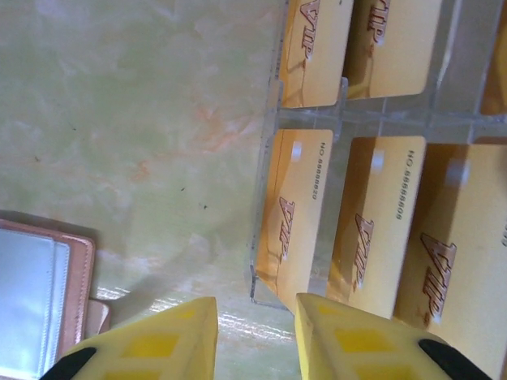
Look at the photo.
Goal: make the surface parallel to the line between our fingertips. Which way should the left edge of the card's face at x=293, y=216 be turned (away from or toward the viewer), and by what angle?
Turn it toward the viewer by 66 degrees
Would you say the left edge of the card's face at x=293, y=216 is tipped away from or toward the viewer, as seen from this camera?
Away
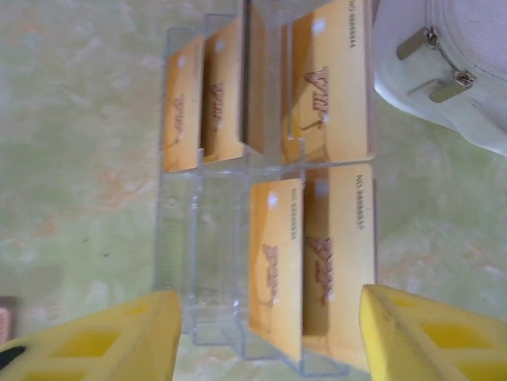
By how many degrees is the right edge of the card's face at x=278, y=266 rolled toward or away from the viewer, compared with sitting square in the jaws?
Toward by 59 degrees
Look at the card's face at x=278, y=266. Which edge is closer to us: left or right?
Right
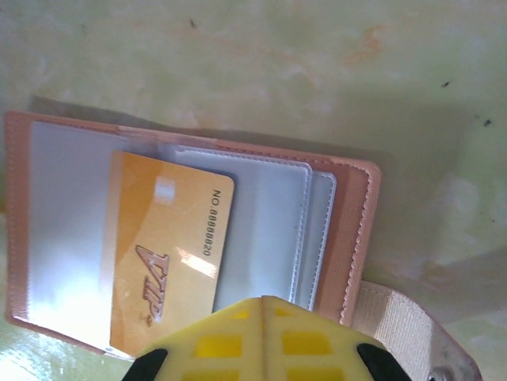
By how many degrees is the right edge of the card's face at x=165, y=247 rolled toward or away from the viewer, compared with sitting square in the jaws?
Toward by 15 degrees
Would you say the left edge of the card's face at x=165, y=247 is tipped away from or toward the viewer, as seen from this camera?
Away
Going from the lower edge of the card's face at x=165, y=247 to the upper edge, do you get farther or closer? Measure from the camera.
Closer
